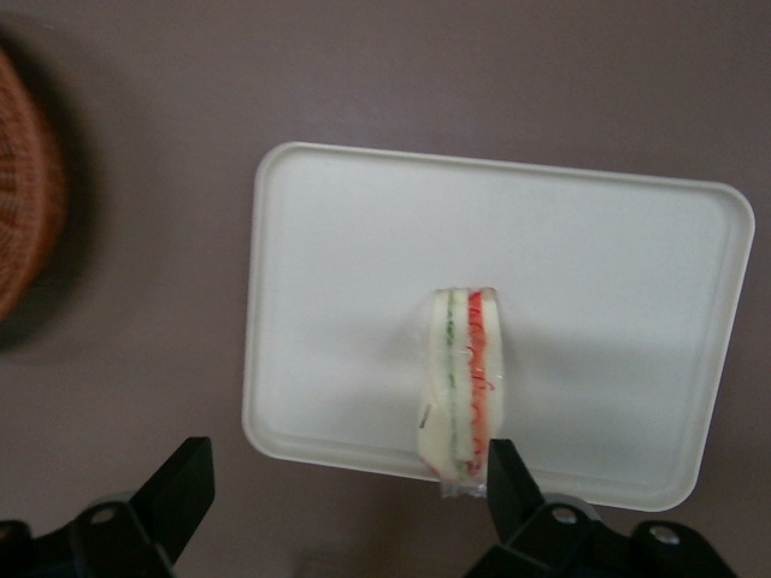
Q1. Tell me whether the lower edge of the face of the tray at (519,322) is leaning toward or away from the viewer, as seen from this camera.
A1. away from the viewer

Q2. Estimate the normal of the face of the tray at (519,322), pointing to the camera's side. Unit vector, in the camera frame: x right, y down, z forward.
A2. (-0.10, 0.14, -0.99)

